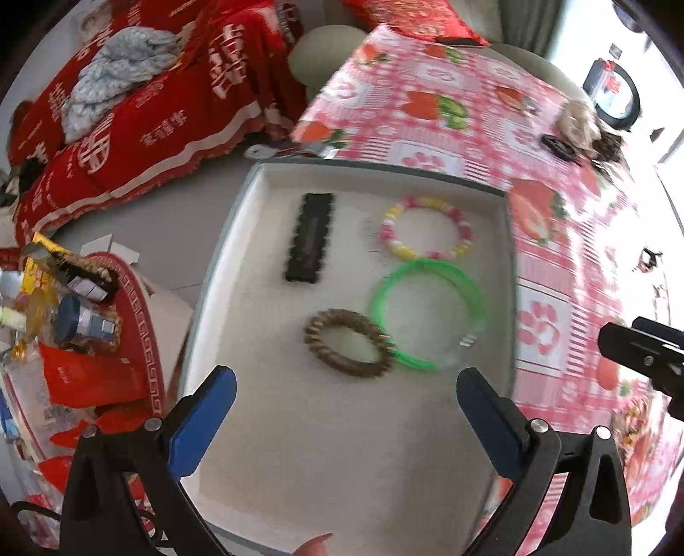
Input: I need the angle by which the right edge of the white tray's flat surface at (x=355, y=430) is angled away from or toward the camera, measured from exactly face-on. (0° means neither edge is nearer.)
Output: 2 degrees toward
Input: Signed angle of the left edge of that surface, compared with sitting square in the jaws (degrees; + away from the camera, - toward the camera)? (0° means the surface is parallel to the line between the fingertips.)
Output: 5
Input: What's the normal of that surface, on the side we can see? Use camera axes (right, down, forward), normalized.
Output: [-0.09, -0.34, -0.94]
